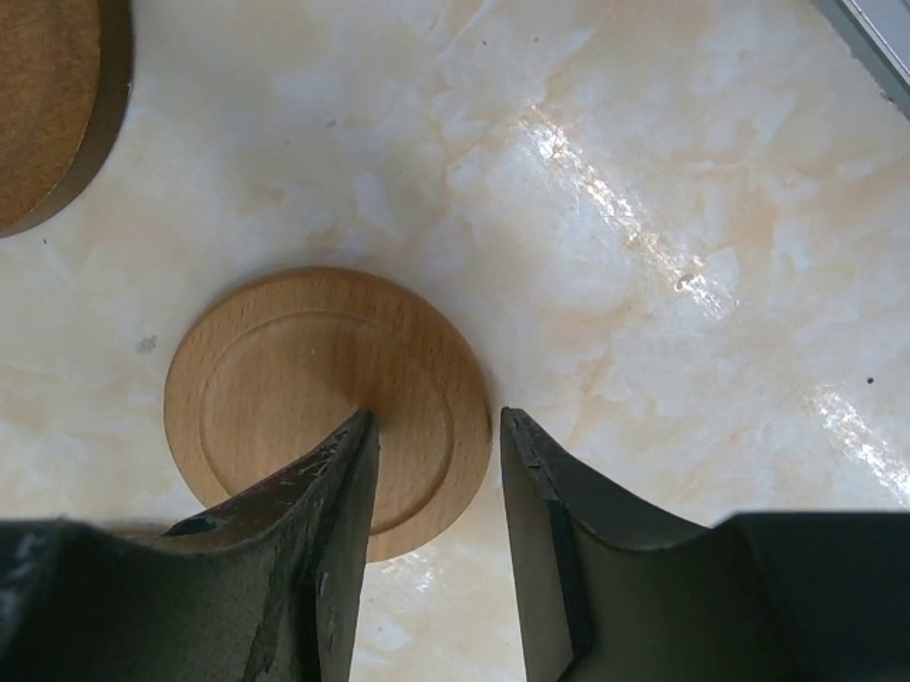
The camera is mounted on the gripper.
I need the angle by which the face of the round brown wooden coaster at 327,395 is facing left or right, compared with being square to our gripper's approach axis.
1° left.

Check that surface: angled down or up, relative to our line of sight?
Down.

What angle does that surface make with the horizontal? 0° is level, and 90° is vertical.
1°.

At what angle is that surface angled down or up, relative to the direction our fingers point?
30° up.

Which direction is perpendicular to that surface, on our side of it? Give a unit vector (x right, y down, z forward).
x=-0.01, y=0.33, z=-0.94

